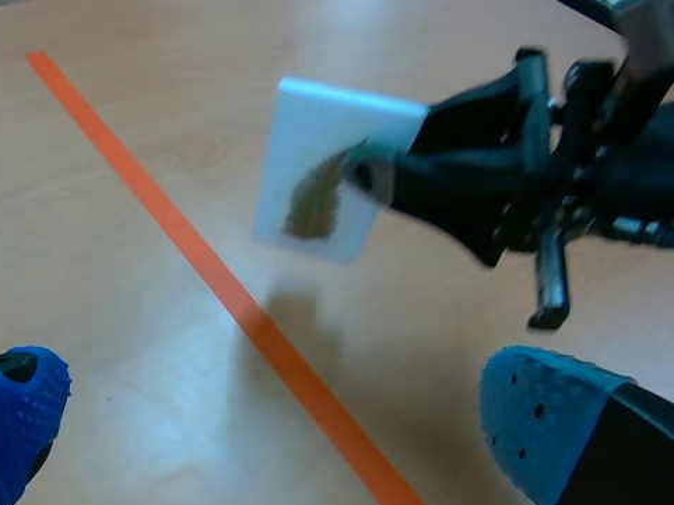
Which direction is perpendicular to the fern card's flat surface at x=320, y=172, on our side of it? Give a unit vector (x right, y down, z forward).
[-0.06, 0.66, -0.75]
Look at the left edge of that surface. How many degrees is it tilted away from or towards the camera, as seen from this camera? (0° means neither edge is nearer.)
5° away from the camera.
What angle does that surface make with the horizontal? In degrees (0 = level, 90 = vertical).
85°.
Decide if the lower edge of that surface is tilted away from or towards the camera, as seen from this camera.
Away from the camera.
